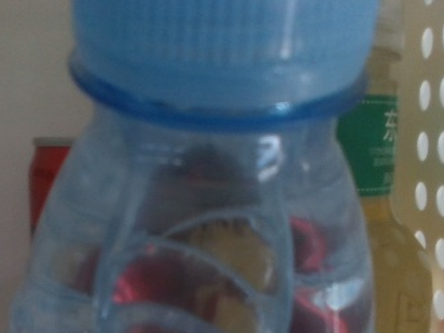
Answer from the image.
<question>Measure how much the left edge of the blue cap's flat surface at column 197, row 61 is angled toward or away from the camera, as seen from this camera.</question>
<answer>away from the camera by 3°</answer>
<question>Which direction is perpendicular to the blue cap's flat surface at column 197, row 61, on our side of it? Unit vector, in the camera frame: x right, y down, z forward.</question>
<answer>[-0.01, 0.22, -0.98]</answer>
